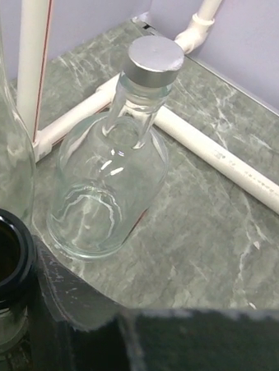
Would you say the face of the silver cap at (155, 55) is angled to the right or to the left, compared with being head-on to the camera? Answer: Right.
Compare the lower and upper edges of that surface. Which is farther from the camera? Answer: Upper.
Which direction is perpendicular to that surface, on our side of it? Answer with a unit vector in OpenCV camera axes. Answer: x=0.21, y=-0.52, z=-0.83
